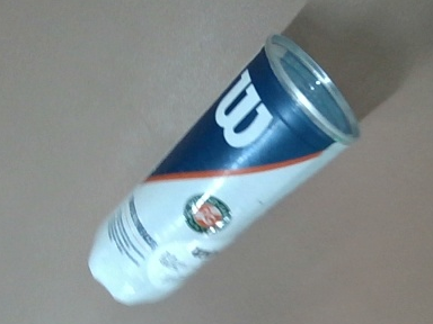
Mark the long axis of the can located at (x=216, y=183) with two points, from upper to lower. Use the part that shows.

(x=326, y=73) and (x=108, y=292)

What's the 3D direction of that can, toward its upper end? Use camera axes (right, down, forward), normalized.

(0.61, -0.63, -0.48)

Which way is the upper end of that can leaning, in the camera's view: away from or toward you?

toward

